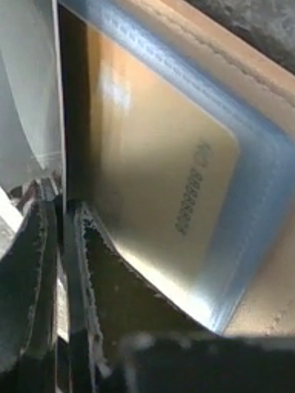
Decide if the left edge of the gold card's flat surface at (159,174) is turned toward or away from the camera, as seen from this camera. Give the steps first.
Normal (right, down, forward): (-0.68, 0.44, -0.59)
Result: away
